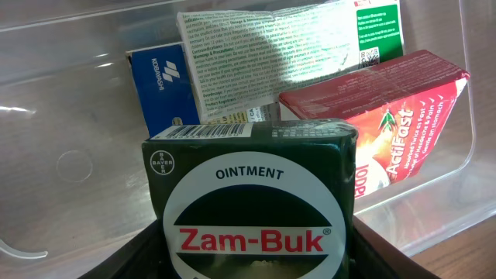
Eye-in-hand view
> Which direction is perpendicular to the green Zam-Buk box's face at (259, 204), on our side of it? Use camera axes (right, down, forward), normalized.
x=-0.10, y=0.20, z=-0.97
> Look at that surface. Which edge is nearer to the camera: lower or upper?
The upper edge
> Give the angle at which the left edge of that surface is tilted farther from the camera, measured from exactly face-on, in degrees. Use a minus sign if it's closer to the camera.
4
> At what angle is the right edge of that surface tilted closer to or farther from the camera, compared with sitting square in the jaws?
Closer to the camera by 5°
